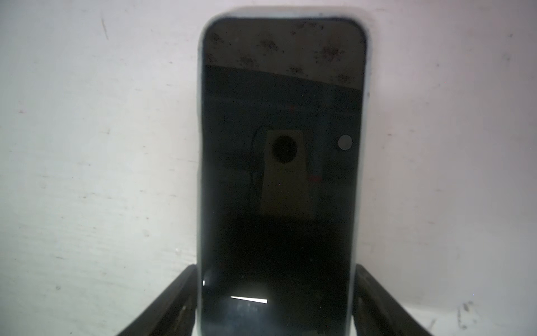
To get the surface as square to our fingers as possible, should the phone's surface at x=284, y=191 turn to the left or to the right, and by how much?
Turn it 4° right

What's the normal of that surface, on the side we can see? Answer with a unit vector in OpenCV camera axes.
x=-0.07, y=0.05, z=-1.00

